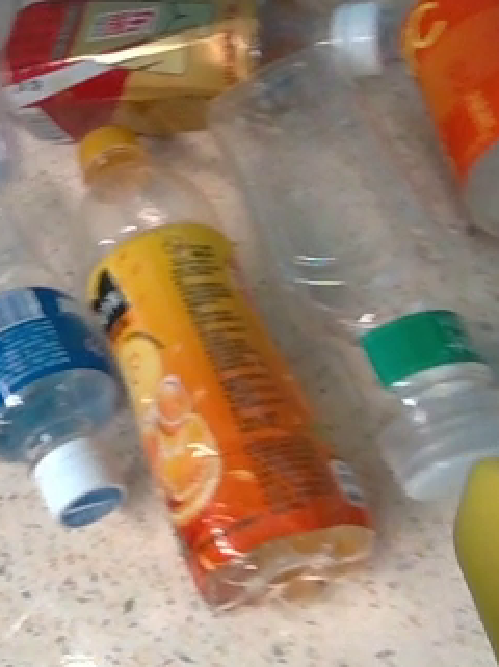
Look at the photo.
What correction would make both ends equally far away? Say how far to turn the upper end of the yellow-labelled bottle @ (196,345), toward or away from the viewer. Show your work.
Ends: upper (108,124); lower (295,595)
Axis, lower to upper (right, down, forward): [-0.35, -0.79, 0.51]
Result: turn it 34 degrees toward the viewer

